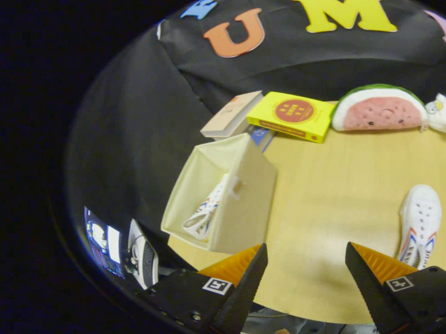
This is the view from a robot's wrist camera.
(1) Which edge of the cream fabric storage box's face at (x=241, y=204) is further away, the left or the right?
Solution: right
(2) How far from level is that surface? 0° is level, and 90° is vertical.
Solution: 87°
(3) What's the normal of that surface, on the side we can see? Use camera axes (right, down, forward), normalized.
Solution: [0.68, -0.10, -0.73]
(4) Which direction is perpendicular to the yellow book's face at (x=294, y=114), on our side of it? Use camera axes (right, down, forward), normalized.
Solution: [-0.45, -0.44, -0.78]
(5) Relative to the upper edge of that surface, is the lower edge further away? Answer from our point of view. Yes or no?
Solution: no
